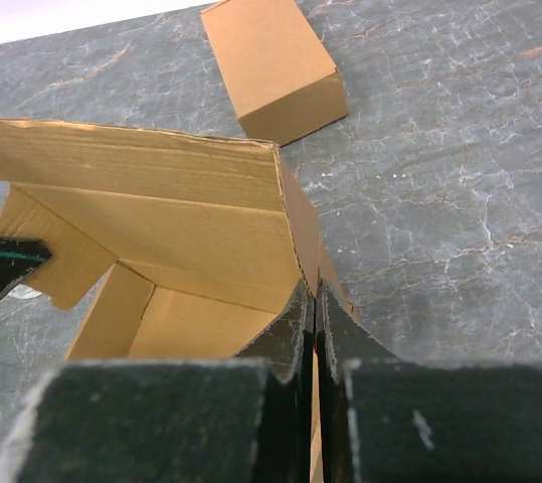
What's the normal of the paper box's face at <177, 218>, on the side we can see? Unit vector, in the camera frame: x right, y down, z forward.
[-0.31, 0.86, -0.41]
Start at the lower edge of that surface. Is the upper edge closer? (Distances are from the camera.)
Yes.
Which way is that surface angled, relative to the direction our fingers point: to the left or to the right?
Left.
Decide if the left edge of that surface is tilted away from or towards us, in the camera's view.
Away.
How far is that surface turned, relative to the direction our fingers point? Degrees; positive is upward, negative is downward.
-13
